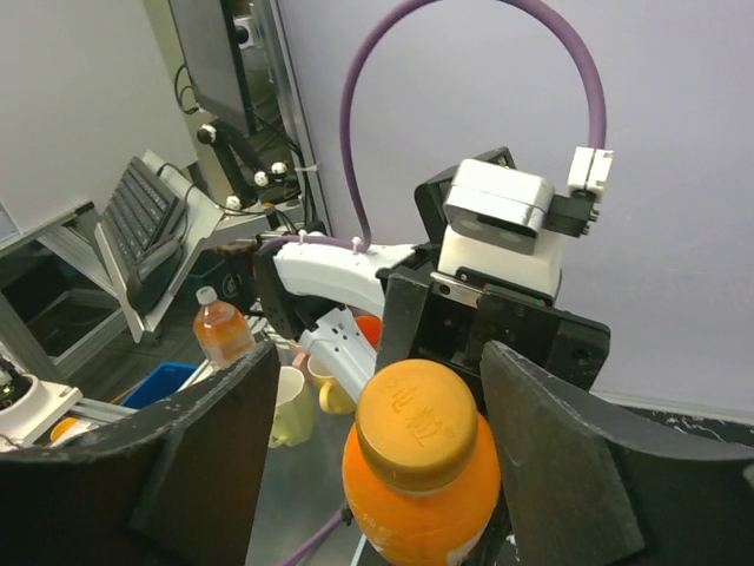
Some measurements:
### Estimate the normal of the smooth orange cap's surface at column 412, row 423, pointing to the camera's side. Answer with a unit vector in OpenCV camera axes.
[-0.12, -0.61, -0.79]

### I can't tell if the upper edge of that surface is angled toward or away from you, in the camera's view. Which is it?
away

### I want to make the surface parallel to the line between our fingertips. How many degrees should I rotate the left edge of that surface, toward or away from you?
turn it 6° toward me

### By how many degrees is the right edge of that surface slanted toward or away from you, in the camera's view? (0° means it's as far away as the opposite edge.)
3° toward

